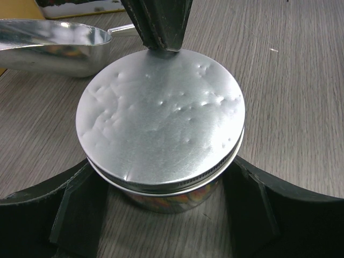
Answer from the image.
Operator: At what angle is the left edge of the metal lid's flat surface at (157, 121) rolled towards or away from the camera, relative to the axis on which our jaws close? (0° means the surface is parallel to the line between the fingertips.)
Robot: away from the camera by 4 deg
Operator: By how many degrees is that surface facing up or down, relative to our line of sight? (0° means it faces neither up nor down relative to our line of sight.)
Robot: up by 33 deg
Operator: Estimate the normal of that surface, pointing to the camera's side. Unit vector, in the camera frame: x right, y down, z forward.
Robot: x=-0.06, y=-0.50, z=-0.86
